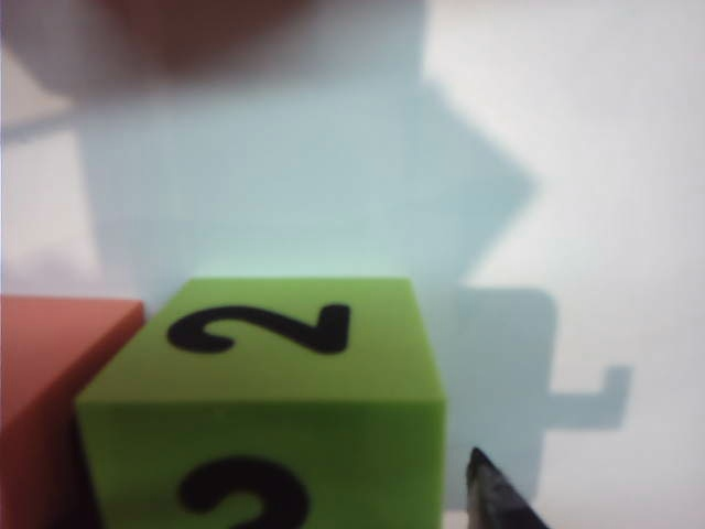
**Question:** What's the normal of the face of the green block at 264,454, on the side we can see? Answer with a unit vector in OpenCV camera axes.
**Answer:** x=0.00, y=0.32, z=-0.95

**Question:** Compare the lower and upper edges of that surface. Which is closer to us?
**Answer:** The upper edge.

